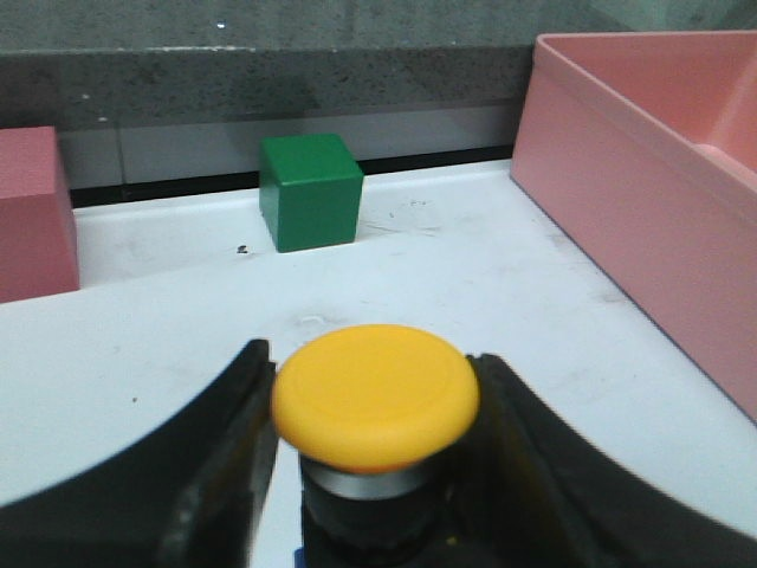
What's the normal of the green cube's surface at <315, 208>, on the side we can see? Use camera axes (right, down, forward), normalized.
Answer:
x=0.37, y=0.65, z=-0.66
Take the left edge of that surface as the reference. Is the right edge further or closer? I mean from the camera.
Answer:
Further.
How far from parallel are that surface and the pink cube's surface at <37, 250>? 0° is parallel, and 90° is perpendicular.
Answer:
3°.
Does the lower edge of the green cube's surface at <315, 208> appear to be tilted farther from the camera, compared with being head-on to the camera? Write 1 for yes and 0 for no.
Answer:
1
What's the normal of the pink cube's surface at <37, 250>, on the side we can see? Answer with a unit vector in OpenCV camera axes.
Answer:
x=0.41, y=0.66, z=-0.63
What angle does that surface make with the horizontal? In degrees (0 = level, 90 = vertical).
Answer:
90°.
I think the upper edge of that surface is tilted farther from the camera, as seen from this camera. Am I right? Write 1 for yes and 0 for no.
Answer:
0
